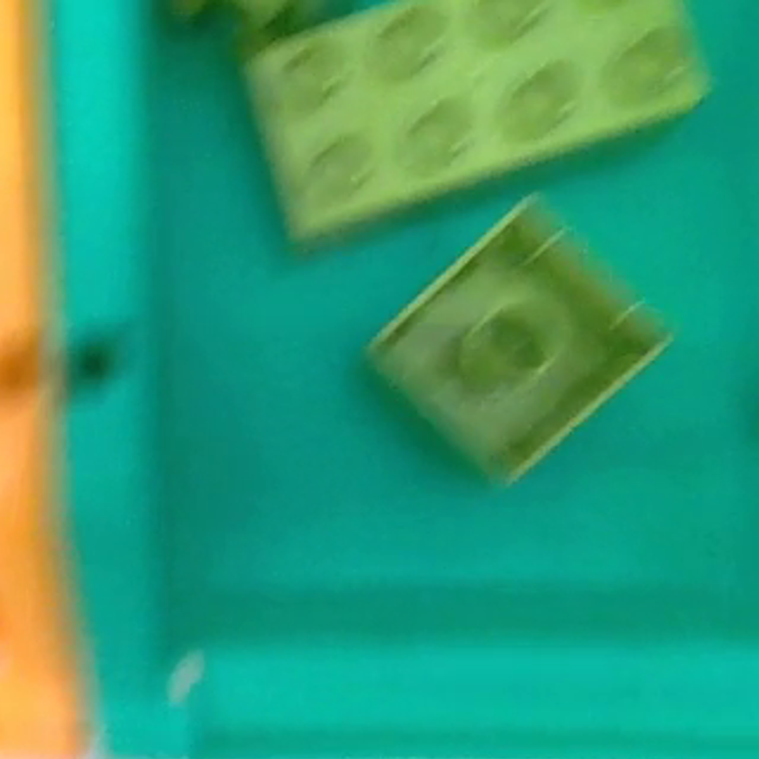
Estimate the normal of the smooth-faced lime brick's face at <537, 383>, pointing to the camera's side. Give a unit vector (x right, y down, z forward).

[0.04, -0.13, -0.99]

